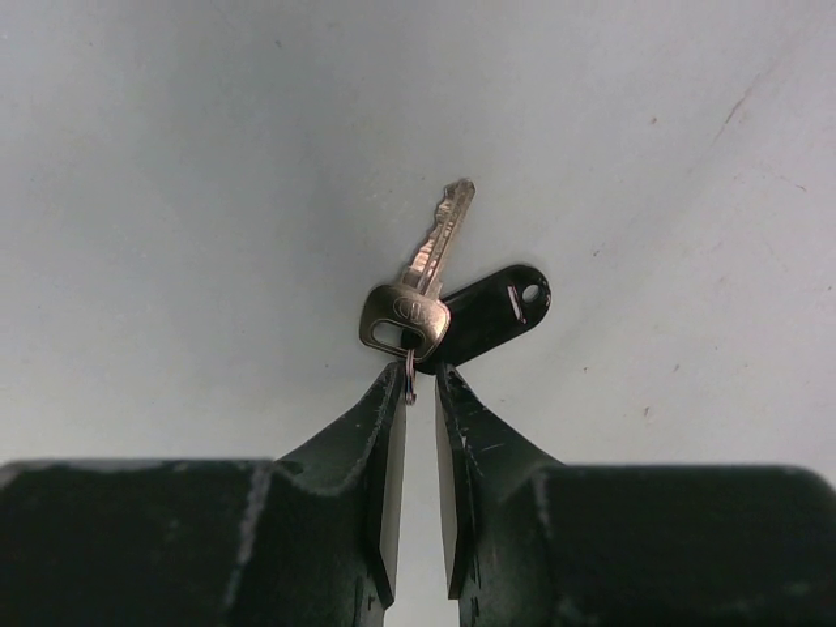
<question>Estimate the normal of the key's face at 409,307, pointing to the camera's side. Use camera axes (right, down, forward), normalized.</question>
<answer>[0.21, 0.24, -0.95]</answer>
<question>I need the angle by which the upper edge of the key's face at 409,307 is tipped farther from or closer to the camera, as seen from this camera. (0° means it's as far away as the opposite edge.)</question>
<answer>13° closer to the camera</answer>
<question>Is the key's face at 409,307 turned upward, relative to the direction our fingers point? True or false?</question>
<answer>true</answer>
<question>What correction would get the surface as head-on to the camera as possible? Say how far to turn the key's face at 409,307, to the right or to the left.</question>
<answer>turn it 11° to the left</answer>
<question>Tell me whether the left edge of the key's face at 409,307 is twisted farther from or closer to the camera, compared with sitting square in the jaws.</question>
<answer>closer to the camera</answer>
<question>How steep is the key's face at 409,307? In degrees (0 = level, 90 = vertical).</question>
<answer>12°</answer>
